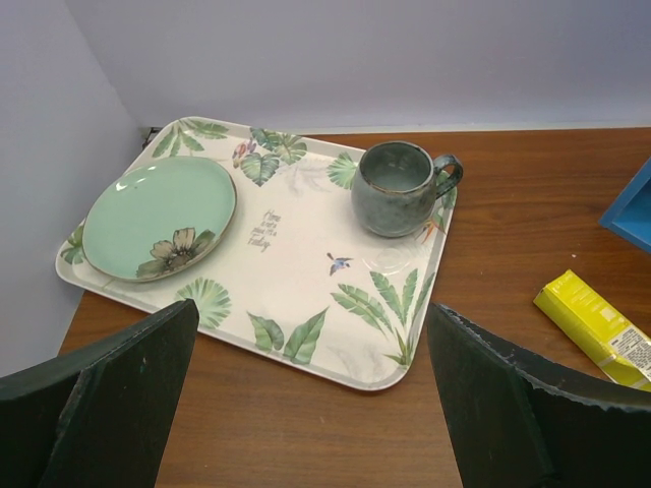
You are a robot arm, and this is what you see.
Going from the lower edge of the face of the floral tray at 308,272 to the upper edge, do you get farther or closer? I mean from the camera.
farther
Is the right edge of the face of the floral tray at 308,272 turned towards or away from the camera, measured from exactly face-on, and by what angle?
towards the camera by 7 deg
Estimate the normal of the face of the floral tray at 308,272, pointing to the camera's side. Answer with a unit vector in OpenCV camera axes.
(-0.08, -0.56, -0.83)
